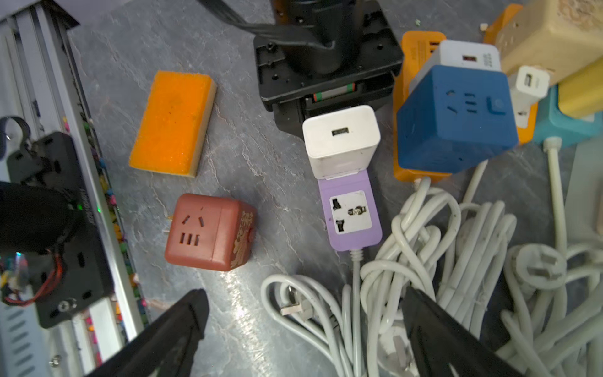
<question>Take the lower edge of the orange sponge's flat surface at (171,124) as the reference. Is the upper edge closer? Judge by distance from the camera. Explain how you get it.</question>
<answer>Normal (right, down, forward): [-0.05, -0.21, -0.98]
Result: No</answer>
